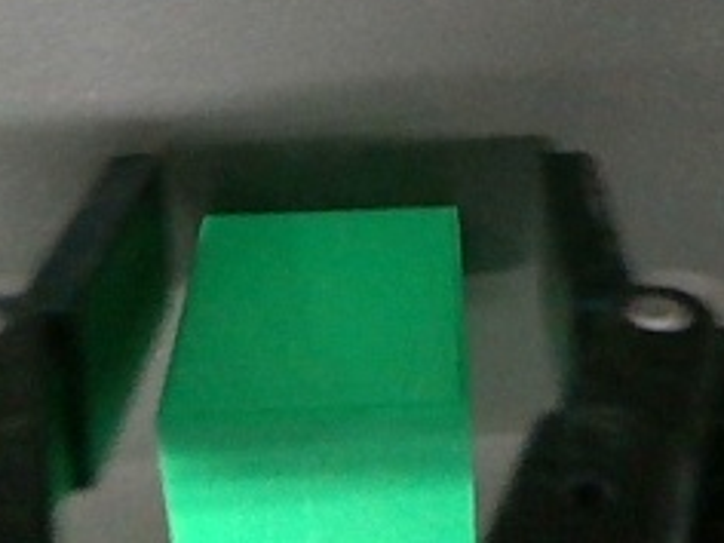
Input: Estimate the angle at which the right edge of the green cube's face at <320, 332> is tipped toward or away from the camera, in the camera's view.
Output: toward by 5 degrees
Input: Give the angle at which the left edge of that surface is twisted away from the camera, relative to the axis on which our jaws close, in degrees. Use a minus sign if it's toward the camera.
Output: 0
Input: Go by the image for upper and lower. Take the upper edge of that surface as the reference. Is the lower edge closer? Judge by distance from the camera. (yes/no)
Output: yes
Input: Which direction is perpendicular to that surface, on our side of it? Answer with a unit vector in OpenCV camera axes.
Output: [-0.05, -0.74, -0.67]
